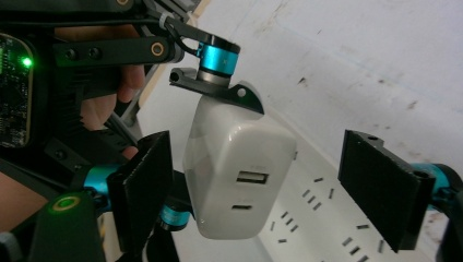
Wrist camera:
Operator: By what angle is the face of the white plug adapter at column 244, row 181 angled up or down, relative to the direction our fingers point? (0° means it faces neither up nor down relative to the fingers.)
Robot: Down by 3 degrees.
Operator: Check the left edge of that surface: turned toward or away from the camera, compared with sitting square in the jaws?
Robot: Toward.
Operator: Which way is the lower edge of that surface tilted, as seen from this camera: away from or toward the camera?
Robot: Away.
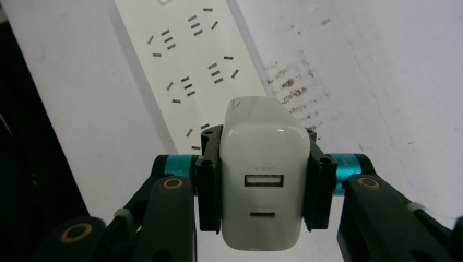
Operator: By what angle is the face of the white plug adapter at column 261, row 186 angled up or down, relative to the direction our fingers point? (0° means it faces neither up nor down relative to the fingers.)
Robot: Up by 3 degrees.
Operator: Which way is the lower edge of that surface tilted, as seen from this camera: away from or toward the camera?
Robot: Away.
